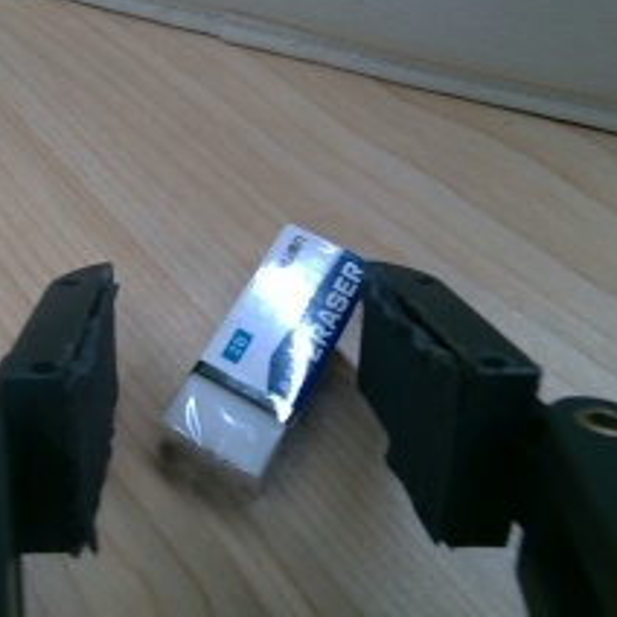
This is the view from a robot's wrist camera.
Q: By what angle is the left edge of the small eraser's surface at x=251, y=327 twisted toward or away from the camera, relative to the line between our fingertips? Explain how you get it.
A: Normal (right, down, forward): x=0.18, y=-0.42, z=-0.89
Line between the fingertips: x=0.98, y=0.00, z=0.19
Result: 1° toward.
